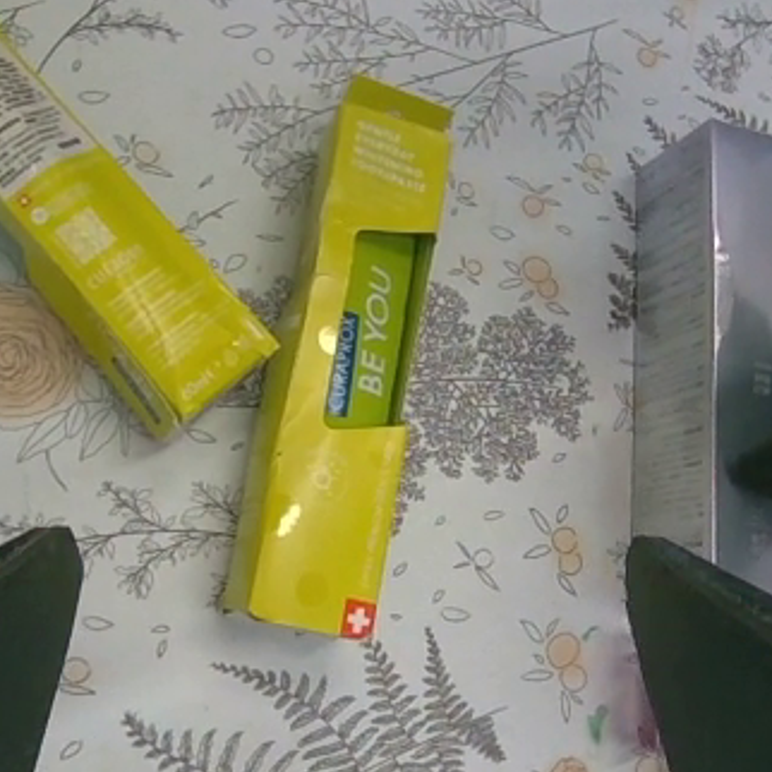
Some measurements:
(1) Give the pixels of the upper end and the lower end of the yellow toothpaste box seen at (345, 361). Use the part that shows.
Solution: (399, 85) and (292, 626)
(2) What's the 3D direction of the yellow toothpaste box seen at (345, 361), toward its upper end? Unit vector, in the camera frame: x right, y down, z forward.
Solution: (0.17, -0.93, 0.32)
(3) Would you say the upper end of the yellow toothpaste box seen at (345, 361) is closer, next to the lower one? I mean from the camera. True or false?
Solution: false
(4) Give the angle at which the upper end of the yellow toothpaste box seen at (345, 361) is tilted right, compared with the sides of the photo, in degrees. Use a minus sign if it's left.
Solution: 11
